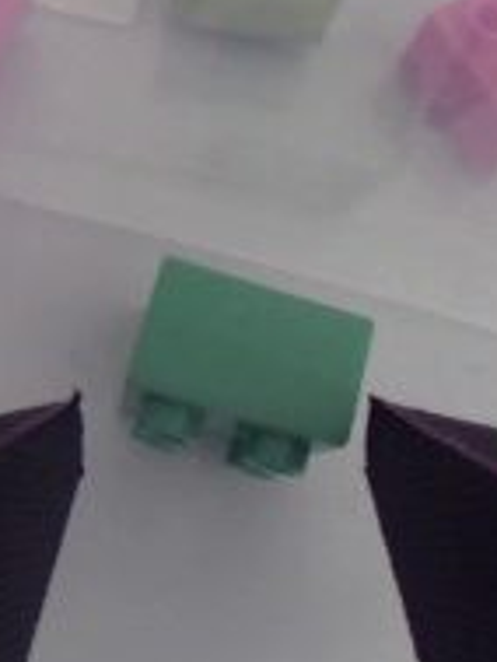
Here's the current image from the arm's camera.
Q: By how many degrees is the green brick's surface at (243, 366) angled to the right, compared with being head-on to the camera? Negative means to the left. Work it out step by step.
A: Normal (right, down, forward): (0.17, -0.14, -0.98)
Result: 9
